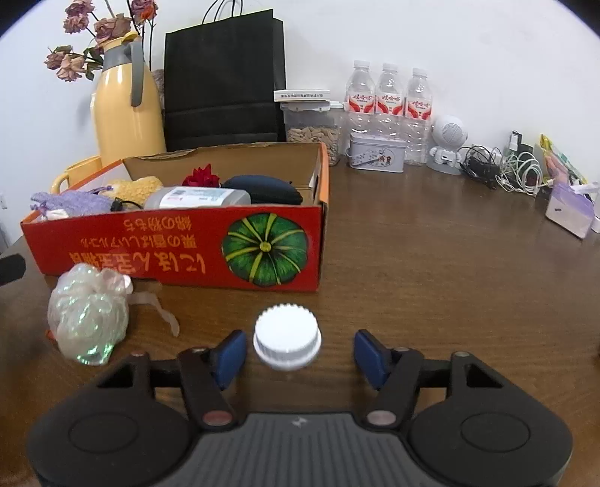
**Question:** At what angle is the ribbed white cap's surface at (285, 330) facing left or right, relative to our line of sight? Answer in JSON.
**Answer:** {"direction": "left", "degrees": 4}

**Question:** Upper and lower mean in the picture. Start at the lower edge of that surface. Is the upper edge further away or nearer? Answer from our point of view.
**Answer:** further away

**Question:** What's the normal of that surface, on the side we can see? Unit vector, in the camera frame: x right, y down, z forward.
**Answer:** x=-0.02, y=-0.84, z=-0.54

